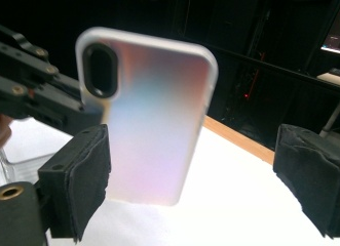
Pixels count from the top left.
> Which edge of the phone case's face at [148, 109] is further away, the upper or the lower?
lower
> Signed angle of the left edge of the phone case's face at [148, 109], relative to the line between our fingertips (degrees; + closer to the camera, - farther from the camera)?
-4
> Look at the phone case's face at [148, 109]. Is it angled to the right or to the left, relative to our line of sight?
left
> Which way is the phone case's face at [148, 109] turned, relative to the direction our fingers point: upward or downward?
down
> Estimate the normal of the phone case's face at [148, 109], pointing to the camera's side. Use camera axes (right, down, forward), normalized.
[-0.07, 0.54, -0.84]
